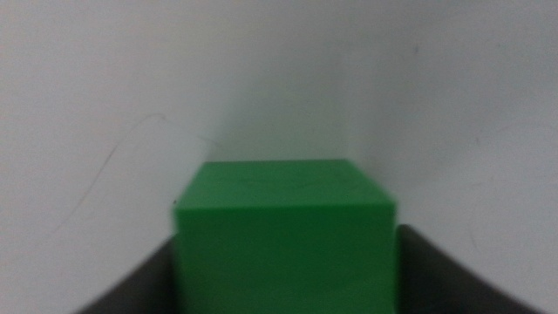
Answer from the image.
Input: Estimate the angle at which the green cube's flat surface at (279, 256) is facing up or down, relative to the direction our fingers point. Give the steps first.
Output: Normal (right, down, forward): (0.08, 0.16, -0.98)
Fingers: (-0.01, -0.37, 0.93)
Result: 12° up
